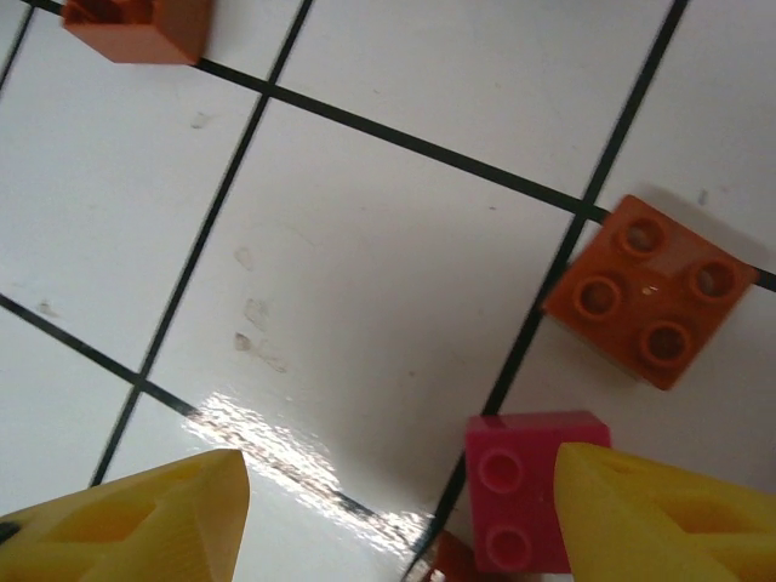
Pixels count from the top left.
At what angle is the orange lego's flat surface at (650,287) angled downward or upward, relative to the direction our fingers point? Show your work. Normal (right, down, forward): [-0.24, -0.07, -0.97]
Fingers: [0.00, -0.44, 0.90]
Result: 30° up
